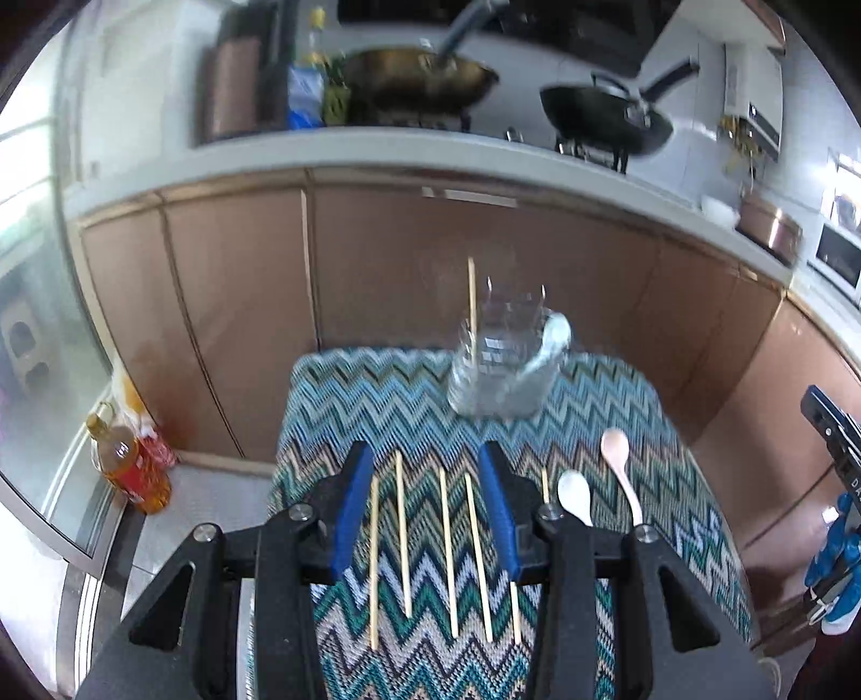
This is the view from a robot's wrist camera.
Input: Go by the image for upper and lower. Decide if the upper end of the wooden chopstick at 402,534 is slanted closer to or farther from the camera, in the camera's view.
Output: farther
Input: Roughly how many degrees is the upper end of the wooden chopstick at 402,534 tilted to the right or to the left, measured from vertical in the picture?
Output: 4° left
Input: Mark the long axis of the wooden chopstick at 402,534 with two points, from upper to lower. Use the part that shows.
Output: 398,449 and 409,617
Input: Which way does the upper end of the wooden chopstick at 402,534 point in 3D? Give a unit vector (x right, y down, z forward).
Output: x=-0.10, y=-0.64, z=0.76
